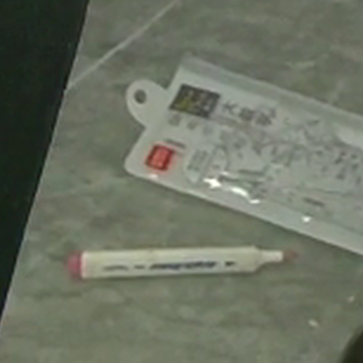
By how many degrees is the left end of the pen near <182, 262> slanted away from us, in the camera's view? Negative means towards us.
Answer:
3
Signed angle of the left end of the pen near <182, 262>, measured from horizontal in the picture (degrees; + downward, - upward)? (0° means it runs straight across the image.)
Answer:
2
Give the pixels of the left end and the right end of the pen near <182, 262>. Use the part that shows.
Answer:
<67, 266> and <293, 258>
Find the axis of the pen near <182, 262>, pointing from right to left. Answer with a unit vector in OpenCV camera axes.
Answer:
(-1.00, -0.01, 0.05)
